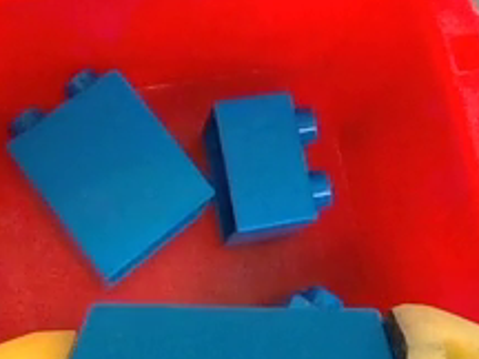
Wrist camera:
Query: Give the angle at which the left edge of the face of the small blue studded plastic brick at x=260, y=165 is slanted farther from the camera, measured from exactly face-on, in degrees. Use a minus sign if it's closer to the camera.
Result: -9
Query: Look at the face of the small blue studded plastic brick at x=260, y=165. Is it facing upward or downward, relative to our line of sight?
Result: Up.
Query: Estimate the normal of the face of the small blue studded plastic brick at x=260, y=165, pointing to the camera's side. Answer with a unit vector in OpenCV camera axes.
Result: [0.14, -0.19, -0.97]
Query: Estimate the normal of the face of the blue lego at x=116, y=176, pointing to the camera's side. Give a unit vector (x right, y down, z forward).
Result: [0.18, -0.19, -0.97]
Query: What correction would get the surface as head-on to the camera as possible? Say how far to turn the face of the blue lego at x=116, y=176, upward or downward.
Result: Turn it 11° down.
